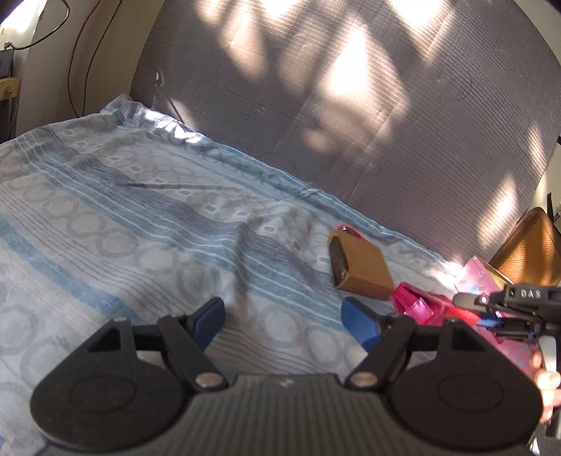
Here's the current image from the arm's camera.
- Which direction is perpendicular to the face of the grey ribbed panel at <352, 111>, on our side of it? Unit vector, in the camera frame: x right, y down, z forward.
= (-0.12, 0.47, -0.87)
